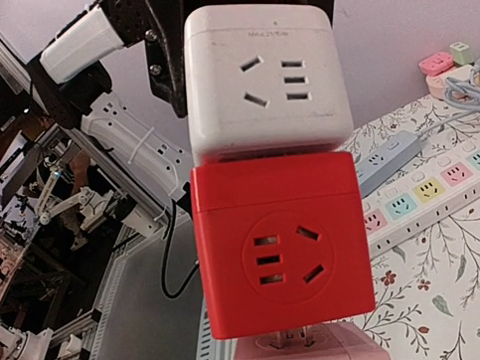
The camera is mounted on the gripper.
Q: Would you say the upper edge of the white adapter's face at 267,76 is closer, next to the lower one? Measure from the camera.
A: no
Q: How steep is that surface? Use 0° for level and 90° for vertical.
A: 56°
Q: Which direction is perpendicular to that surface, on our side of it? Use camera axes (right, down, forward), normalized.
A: [0.06, -0.26, -0.96]
